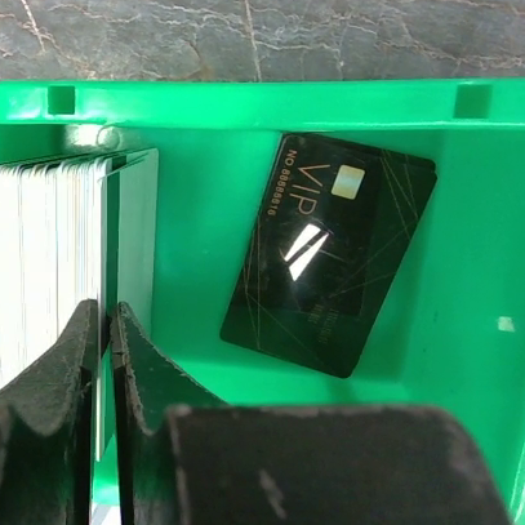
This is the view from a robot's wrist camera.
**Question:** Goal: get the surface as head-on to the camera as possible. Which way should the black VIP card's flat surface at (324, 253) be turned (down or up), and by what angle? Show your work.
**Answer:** Normal (right, down, forward): (0.02, 0.28, -0.96)
Result: turn it 15° up

